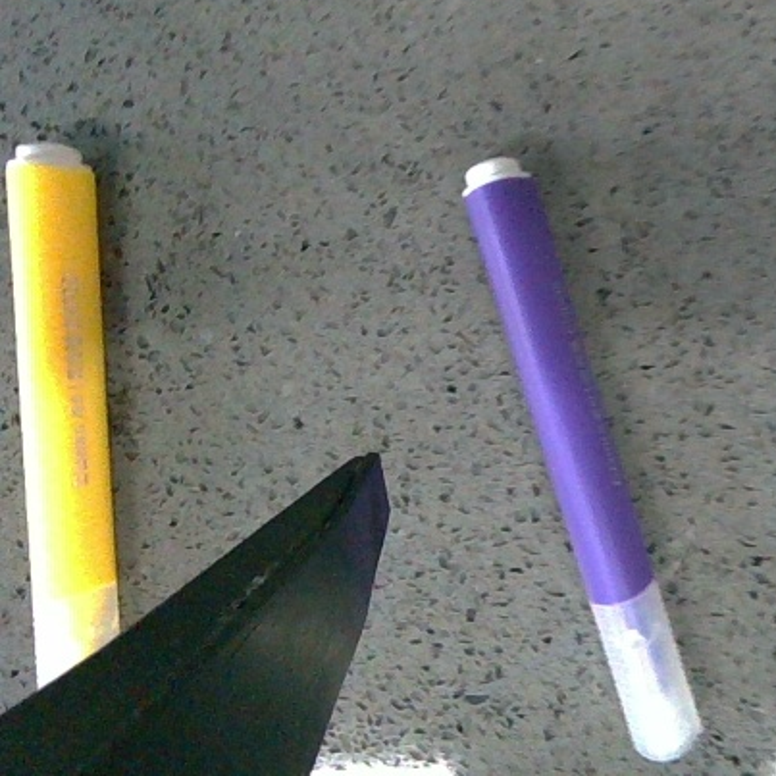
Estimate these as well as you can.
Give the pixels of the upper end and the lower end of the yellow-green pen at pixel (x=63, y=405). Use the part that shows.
(x=49, y=143) and (x=77, y=675)
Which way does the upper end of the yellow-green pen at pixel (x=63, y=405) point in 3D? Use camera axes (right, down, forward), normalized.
(-0.06, -1.00, -0.08)
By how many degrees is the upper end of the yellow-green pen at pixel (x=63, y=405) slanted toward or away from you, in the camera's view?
toward me by 4°
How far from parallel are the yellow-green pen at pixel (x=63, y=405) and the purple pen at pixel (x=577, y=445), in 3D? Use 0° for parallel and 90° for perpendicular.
14°
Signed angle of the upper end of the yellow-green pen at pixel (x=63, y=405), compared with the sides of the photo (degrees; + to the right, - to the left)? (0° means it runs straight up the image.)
-3
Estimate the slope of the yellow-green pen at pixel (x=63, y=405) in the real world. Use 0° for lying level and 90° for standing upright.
3°
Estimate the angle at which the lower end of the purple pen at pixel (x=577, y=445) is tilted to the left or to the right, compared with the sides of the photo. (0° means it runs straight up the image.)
to the right by 17°
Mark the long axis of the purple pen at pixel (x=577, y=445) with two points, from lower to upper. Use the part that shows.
(x=673, y=760) and (x=491, y=159)
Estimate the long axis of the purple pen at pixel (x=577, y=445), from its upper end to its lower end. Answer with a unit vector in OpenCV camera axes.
(0.29, 0.96, -0.01)
